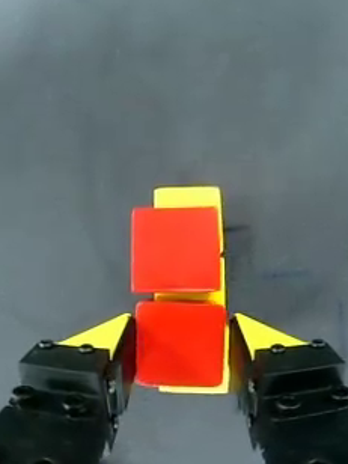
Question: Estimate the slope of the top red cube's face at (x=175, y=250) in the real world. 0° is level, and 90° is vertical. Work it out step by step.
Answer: Normal (right, down, forward): (-0.05, -0.19, -0.98)
Up: (-0.06, -0.18, -0.98)
Result: 1°.

